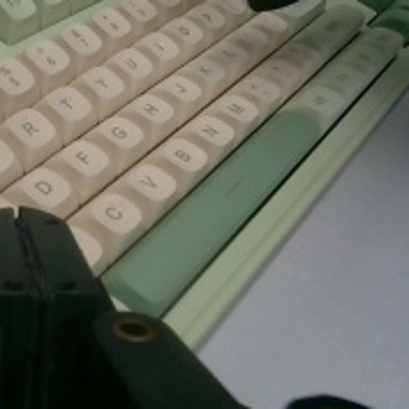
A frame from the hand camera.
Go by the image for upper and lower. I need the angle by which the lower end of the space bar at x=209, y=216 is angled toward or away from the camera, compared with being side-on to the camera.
51° toward the camera

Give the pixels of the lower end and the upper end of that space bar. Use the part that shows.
x=122, y=304 and x=310, y=114

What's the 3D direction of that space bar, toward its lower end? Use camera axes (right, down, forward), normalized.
x=-0.45, y=0.49, z=-0.74

